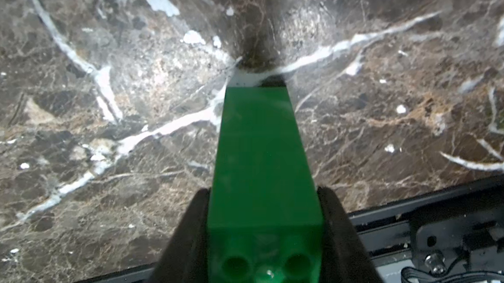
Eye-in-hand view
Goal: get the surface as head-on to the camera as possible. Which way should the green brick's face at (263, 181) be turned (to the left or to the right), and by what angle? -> turn it to the left by 3 degrees
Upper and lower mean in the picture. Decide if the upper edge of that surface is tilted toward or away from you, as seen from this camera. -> away from me
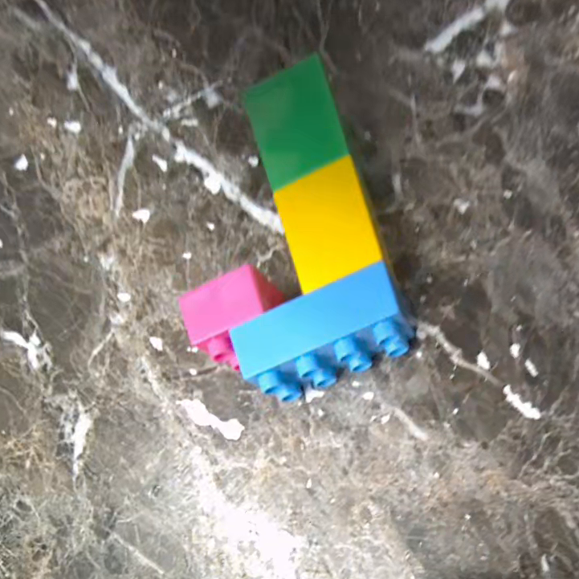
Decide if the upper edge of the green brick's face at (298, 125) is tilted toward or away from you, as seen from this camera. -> away from me
